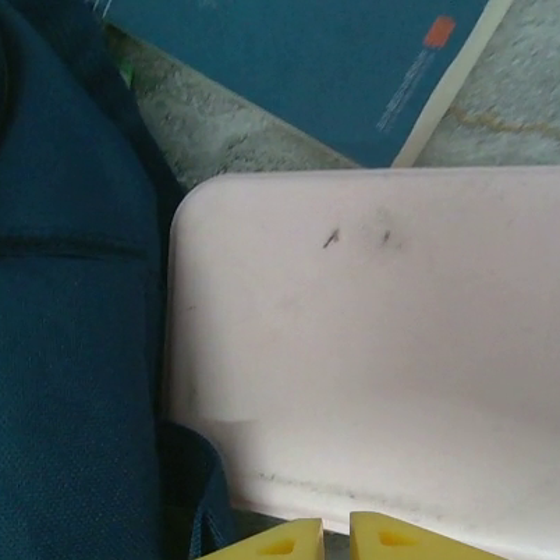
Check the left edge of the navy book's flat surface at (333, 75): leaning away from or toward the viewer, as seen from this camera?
Away.
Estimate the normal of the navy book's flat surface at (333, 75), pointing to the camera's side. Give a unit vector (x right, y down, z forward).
x=-0.49, y=-0.05, z=-0.87
